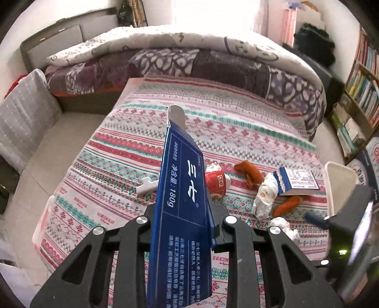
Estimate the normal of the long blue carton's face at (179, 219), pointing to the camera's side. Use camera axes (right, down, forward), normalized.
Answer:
[0.73, -0.47, -0.49]
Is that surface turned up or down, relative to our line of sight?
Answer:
Up
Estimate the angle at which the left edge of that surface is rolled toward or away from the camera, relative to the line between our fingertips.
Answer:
Toward the camera by 46 deg
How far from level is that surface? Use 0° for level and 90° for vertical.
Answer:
47 deg
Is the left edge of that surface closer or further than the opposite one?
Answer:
Closer
